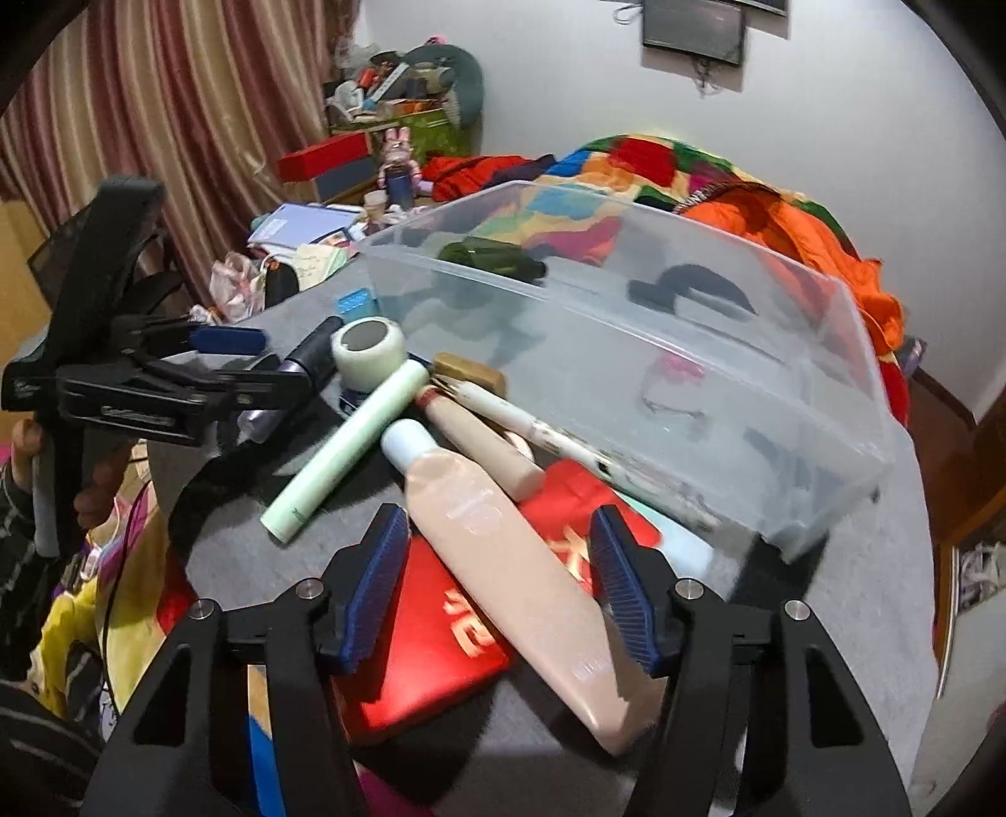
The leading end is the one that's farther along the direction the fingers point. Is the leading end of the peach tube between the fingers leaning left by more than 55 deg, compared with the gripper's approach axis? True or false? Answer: False.
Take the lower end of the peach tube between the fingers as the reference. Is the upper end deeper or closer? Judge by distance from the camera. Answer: Deeper.
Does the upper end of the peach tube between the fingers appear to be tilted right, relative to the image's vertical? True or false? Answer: False.
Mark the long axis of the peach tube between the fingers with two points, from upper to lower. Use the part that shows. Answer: [424, 453] and [646, 734]
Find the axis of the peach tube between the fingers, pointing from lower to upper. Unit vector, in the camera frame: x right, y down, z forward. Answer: (-0.55, -0.53, 0.65)
